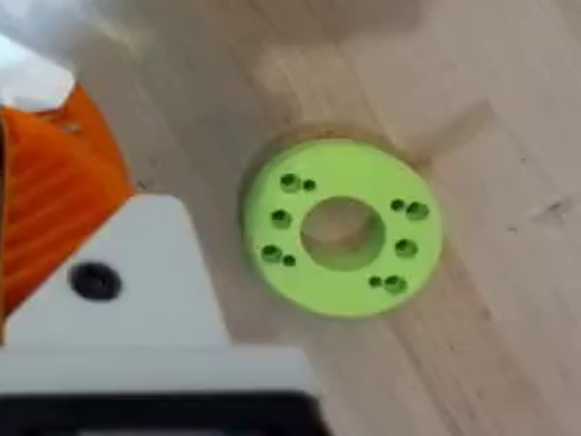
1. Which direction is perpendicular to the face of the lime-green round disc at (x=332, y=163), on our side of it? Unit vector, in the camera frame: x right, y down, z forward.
x=0.15, y=0.30, z=-0.94
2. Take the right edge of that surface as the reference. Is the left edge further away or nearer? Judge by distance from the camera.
nearer
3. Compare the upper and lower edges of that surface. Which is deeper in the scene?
lower
